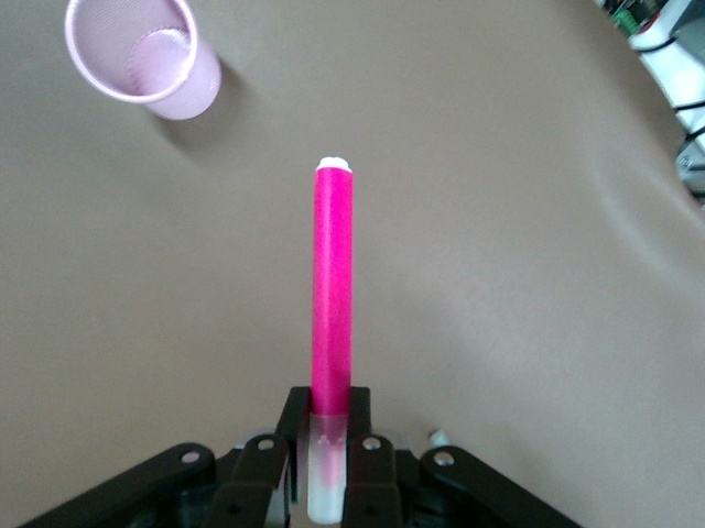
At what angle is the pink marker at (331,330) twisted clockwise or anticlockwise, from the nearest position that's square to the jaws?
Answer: Clockwise by 2 degrees.
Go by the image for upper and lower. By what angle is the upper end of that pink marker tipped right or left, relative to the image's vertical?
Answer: Right by 1 degree.
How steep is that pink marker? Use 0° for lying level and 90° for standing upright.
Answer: 16 degrees.
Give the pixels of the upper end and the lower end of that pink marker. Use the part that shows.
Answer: (335,157) and (327,523)
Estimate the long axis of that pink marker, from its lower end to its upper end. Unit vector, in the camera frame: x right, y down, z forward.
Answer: [0.02, -0.99, 0.11]
